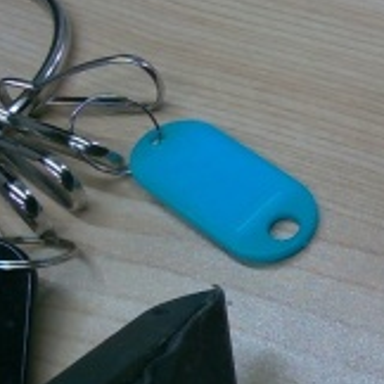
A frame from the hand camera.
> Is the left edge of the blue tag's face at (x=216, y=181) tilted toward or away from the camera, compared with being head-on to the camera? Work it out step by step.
Normal (right, down, forward): x=-0.37, y=-0.55, z=-0.75
Result: Away from the camera
